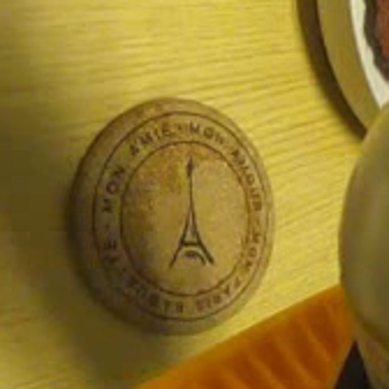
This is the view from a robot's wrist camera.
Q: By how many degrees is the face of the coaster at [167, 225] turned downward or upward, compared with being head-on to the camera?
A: down by 8°
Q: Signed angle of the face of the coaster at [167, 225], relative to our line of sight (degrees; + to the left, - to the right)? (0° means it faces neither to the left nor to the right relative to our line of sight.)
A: -41
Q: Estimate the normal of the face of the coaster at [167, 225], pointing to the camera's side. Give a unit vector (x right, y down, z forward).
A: x=0.68, y=0.07, z=-0.73
